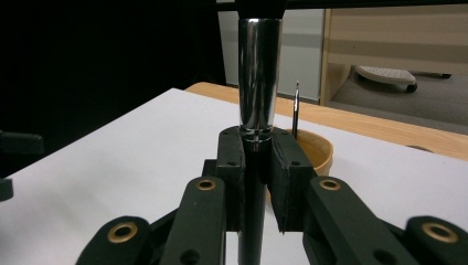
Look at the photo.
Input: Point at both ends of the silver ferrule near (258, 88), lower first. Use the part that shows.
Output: (254, 150) and (262, 18)
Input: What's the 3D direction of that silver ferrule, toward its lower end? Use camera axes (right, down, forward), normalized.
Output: (-0.02, 0.91, 0.42)
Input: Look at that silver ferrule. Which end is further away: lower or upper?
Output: Lower.
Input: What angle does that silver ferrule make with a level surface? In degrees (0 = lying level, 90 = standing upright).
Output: 77 degrees.
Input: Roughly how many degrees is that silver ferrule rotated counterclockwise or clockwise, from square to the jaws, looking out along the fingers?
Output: 1 degree clockwise.
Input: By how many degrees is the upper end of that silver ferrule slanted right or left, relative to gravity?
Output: 8 degrees right.
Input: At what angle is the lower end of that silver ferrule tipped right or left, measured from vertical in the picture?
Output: 3 degrees left.
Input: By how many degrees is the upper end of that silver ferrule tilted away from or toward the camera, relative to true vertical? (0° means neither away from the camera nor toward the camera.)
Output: 10 degrees away.
